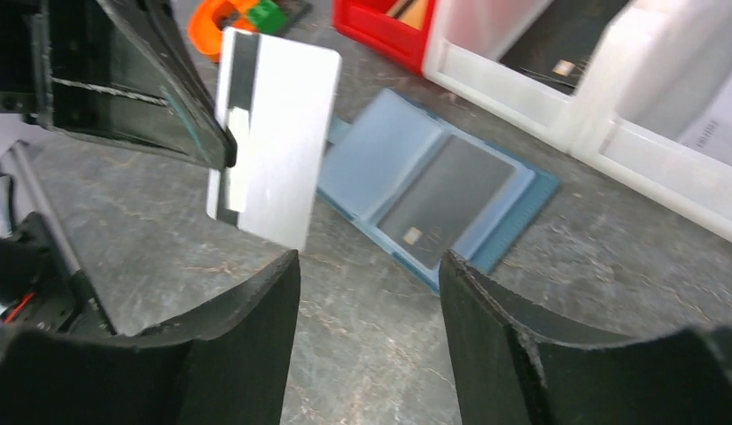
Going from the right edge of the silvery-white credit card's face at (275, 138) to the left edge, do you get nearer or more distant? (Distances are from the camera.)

More distant

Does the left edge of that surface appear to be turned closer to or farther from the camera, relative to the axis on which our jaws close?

Farther from the camera

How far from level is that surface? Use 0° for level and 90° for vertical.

38 degrees

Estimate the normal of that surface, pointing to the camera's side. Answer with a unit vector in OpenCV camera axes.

(-0.27, 0.23, -0.94)

